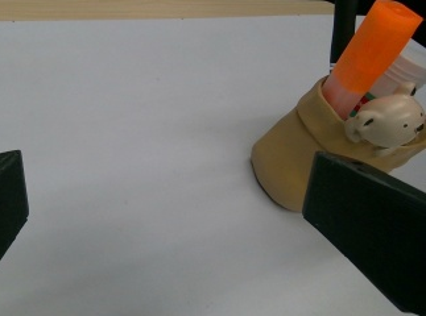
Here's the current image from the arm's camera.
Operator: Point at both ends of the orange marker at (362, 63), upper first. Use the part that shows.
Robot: (407, 4) and (327, 111)
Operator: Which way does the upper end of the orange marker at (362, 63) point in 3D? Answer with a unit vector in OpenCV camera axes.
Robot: (0.27, -0.66, -0.70)
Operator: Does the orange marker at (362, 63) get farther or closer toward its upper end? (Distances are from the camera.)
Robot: Closer.
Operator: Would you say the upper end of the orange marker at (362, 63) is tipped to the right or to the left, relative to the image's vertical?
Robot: Right.
